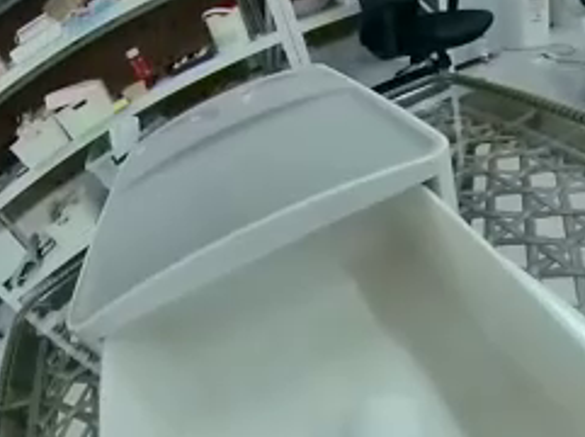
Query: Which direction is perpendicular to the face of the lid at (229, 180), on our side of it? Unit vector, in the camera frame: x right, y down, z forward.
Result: (-0.37, -0.76, -0.54)
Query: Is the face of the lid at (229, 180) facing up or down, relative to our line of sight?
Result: Up
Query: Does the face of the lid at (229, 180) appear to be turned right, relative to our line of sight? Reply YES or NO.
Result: NO
